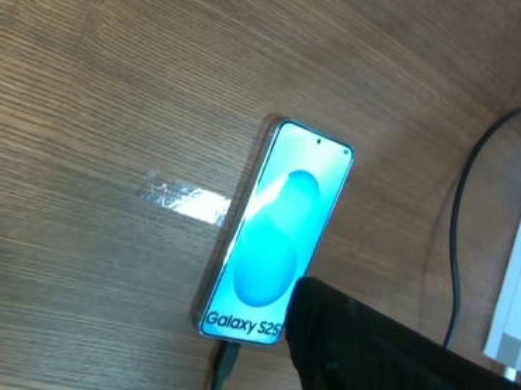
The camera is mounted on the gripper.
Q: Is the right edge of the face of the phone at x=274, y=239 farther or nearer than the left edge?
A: Farther.
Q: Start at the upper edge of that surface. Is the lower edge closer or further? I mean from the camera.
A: Further.
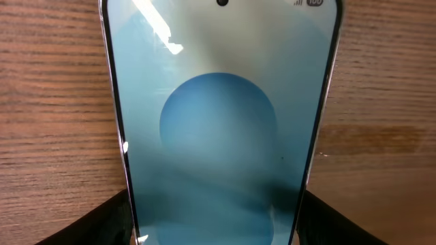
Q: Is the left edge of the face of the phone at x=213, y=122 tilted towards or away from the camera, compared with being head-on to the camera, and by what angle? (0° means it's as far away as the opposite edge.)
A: 5 degrees towards the camera.
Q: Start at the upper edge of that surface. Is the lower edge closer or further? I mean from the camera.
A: Further.
